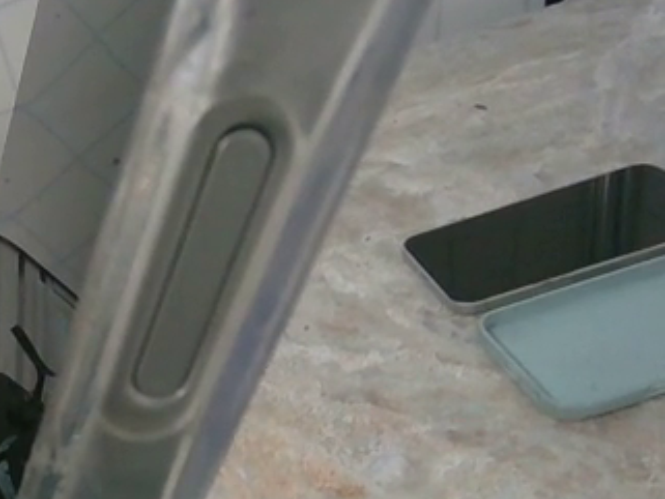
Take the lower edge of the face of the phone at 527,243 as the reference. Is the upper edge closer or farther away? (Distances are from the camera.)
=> farther away
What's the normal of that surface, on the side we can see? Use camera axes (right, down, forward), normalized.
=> [-0.08, -0.79, -0.61]
